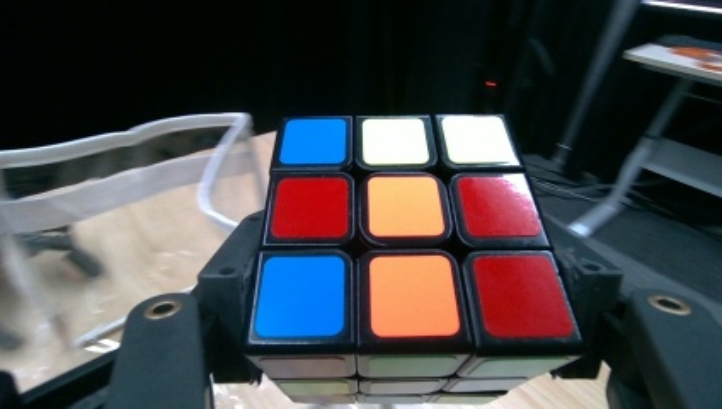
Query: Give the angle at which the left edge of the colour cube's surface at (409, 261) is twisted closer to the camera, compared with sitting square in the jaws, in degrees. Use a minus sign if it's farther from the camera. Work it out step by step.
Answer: Normal (right, down, forward): (0.00, -0.57, -0.82)
Line between the fingertips: (1.00, 0.01, 0.01)
Result: 0
